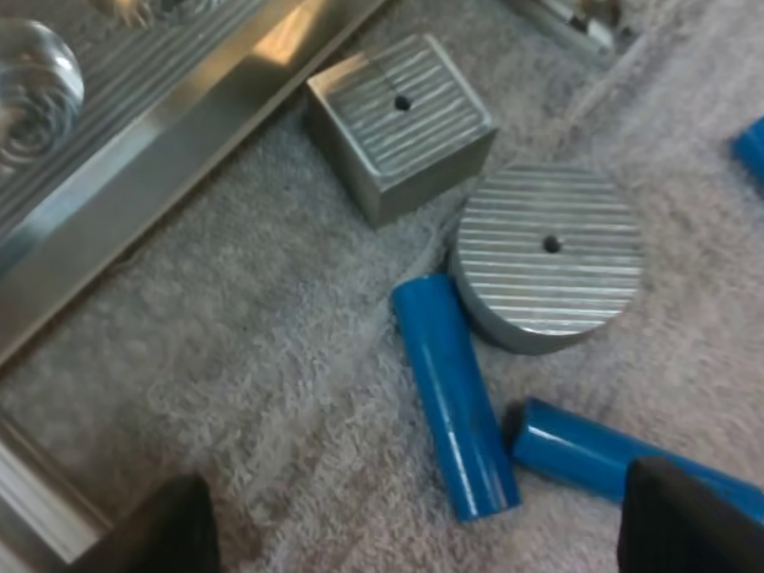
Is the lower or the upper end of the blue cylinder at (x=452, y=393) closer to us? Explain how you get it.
Ends: upper (x=416, y=279); lower (x=491, y=514)
Axis, lower to upper (right, down, forward): [-0.27, -0.91, 0.30]
Result: Lower.
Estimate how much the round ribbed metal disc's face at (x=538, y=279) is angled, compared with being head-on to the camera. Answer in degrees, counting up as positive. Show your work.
Normal (right, down, forward): [0.02, -0.30, -0.95]
Result: 19
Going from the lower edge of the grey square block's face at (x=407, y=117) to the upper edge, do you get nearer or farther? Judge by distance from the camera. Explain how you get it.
Normal (right, down, forward): [0.02, -0.31, -0.95]
Result: Farther.
